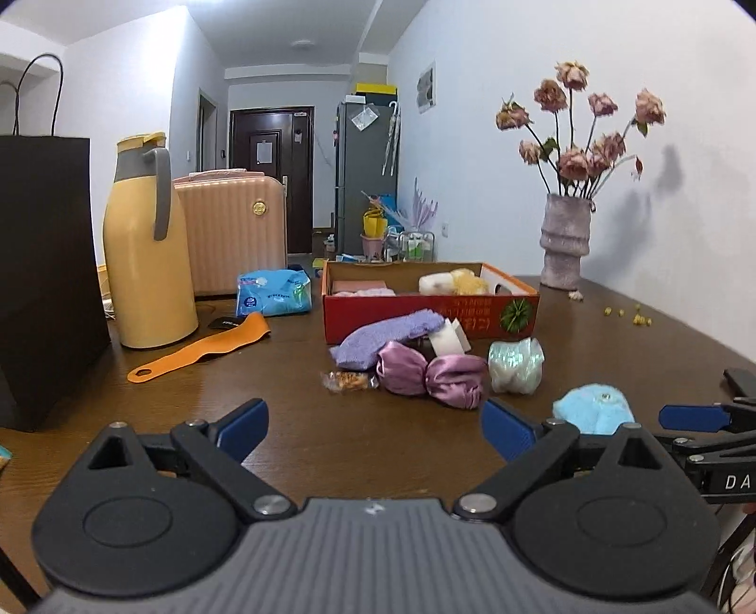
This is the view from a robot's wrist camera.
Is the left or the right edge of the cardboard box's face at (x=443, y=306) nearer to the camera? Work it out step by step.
Normal (right, down, forward): (0.13, 0.40, -0.91)
Result: left
